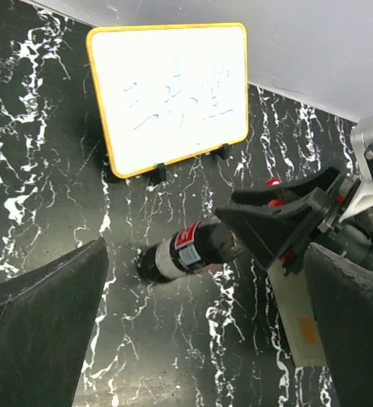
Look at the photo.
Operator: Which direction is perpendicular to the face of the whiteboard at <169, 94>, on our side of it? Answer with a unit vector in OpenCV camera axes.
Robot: x=0.60, y=0.28, z=-0.75
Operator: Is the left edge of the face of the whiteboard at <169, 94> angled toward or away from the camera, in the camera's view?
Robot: Toward.
